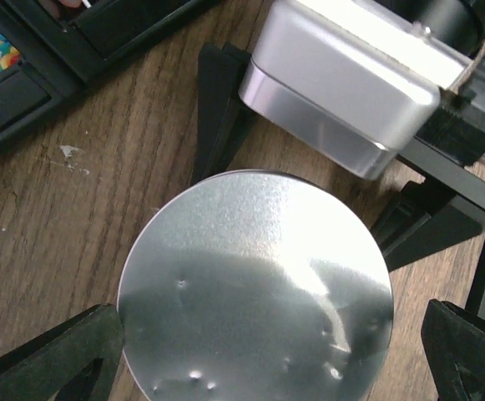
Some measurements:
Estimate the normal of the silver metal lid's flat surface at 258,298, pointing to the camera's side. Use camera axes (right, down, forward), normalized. x=-0.10, y=0.06, z=-0.99
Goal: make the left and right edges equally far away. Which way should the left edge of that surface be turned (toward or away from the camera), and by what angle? Turn it toward the camera by 3°
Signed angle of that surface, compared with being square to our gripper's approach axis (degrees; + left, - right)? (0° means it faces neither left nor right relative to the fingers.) 0
